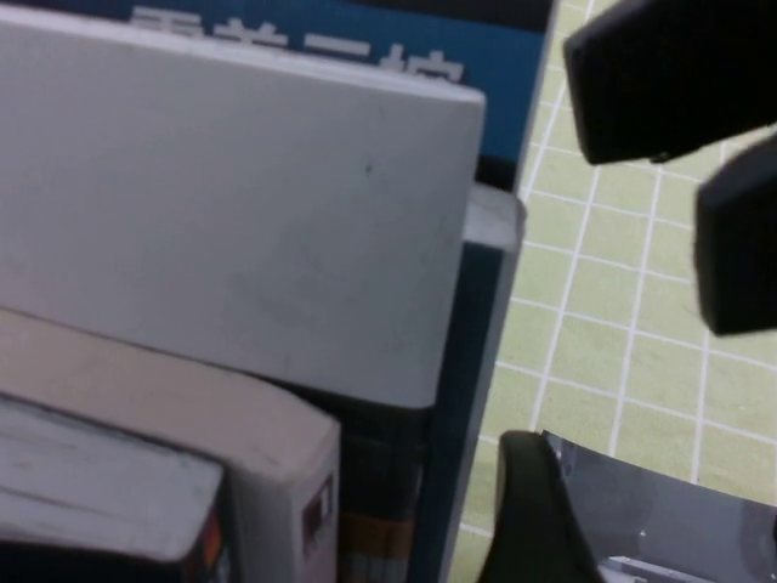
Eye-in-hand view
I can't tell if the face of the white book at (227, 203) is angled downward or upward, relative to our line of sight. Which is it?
Down
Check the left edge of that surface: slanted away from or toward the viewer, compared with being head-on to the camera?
Away
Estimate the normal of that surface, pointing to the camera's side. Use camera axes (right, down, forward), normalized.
[-0.20, 0.55, -0.81]
